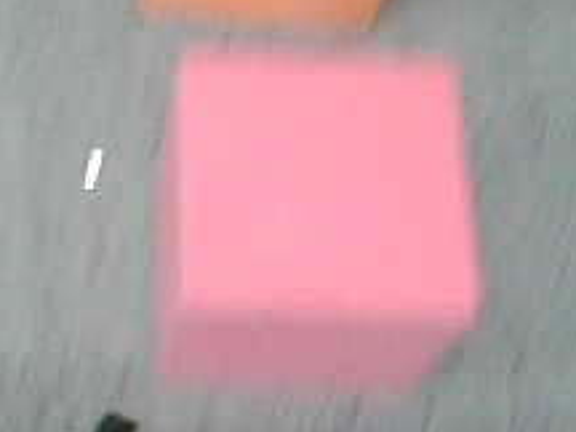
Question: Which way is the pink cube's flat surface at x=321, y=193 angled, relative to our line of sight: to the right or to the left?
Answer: Right.

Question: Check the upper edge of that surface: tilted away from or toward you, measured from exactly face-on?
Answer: Away.

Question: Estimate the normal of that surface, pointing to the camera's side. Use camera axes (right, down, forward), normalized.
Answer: [0.11, -0.41, -0.91]

